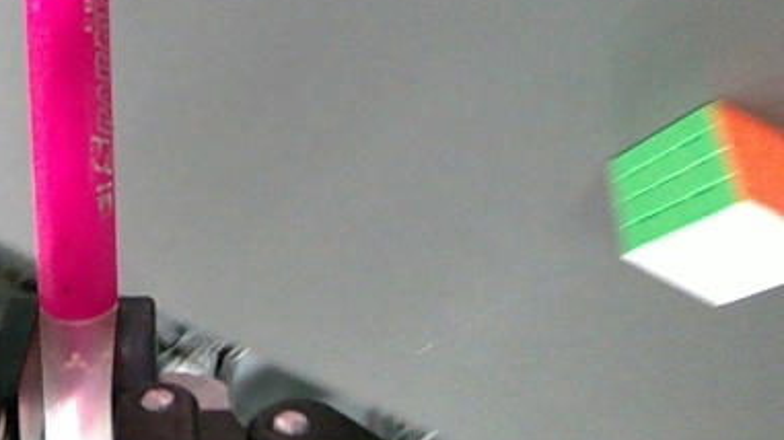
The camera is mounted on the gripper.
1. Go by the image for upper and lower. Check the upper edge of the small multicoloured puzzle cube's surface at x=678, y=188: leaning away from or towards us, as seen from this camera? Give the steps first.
Normal (right, down, forward): (-0.80, -0.37, -0.47)
Result: Away from us
